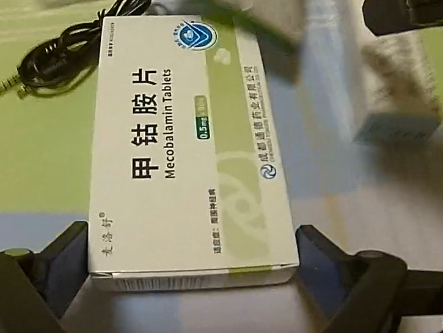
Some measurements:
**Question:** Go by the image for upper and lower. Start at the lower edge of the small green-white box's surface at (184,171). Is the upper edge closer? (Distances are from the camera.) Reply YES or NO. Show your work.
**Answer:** Normal (right, down, forward): x=0.11, y=-0.45, z=-0.89
Result: NO

